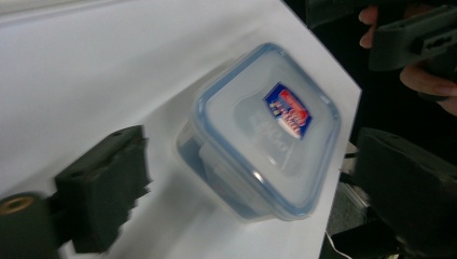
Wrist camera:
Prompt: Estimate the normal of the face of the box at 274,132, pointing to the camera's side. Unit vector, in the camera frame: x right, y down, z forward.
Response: [0.50, -0.44, -0.75]

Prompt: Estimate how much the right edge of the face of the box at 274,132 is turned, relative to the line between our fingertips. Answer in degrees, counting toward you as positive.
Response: -30

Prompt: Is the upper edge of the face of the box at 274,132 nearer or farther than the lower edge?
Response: Farther

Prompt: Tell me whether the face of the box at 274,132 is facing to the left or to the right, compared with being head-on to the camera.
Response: Right

